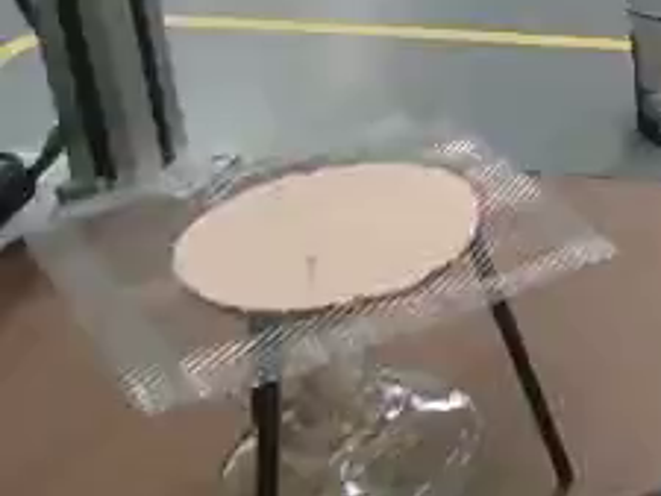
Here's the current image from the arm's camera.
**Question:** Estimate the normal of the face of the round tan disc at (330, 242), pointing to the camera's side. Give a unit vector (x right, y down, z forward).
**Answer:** x=-0.14, y=-0.85, z=-0.50

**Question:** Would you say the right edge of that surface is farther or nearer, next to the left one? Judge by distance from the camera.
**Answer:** nearer

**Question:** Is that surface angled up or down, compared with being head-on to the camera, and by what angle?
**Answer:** up by 60 deg

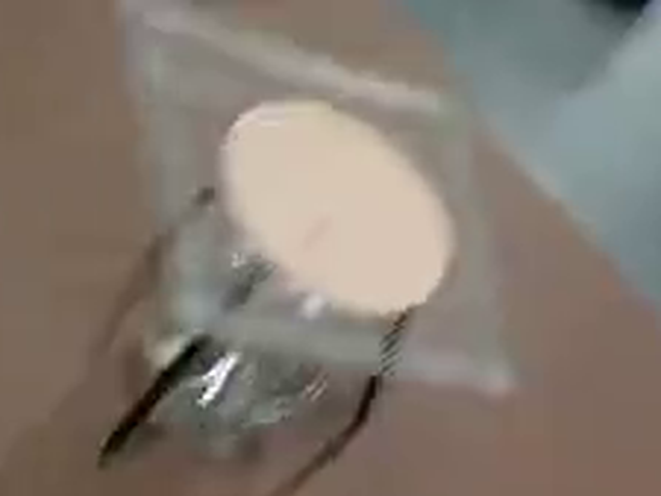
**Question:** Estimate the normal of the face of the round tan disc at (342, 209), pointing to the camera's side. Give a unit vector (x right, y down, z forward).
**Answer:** x=0.42, y=-0.57, z=-0.70

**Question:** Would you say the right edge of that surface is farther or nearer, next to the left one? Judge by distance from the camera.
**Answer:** farther

